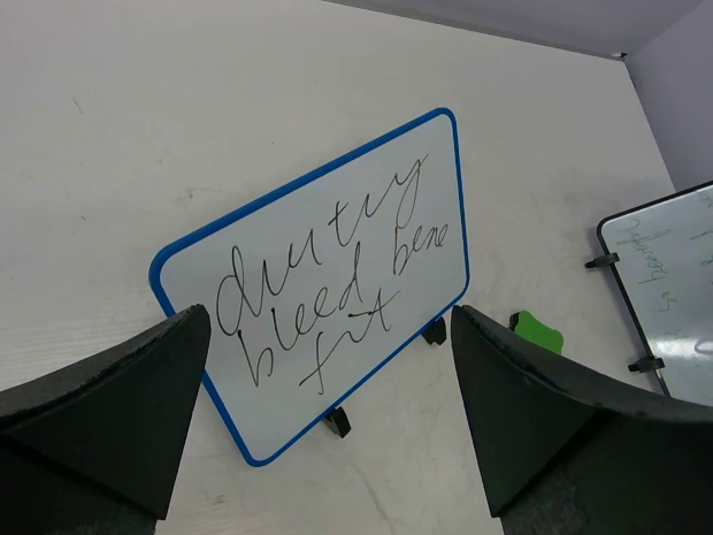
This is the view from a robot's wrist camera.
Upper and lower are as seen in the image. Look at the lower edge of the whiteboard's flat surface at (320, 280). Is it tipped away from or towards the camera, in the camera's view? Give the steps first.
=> Normal (right, down, forward): x=0.67, y=0.27, z=-0.69
Result: Away from the camera.
